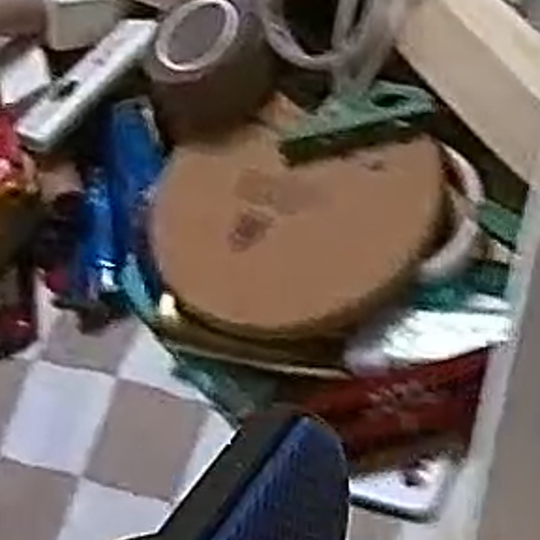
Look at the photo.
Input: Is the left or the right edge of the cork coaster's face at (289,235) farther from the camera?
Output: Left.
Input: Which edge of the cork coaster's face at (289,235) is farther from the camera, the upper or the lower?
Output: Upper.
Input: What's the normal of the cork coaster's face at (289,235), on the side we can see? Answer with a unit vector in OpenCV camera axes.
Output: [-0.30, -0.52, -0.80]
